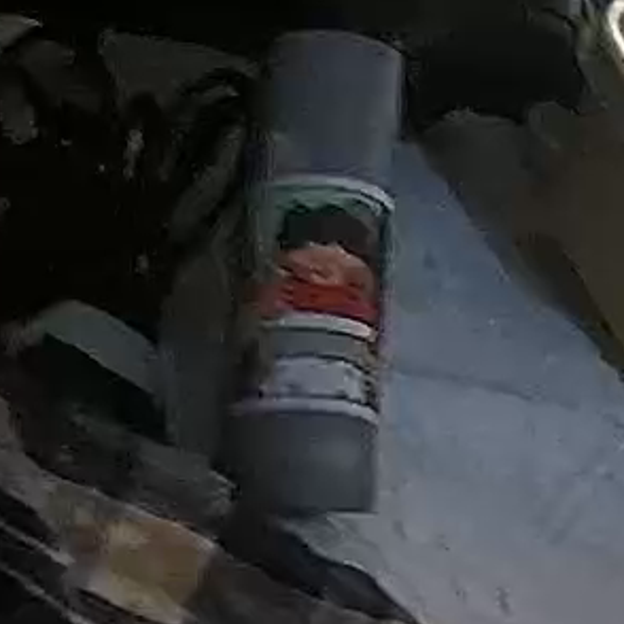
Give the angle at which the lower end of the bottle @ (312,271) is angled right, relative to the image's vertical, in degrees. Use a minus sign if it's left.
-5
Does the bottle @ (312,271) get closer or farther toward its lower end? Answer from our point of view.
Closer.
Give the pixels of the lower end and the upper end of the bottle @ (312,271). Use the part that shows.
(294,513) and (339,30)
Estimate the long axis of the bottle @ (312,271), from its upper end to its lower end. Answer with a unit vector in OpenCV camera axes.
x=-0.07, y=0.93, z=-0.37
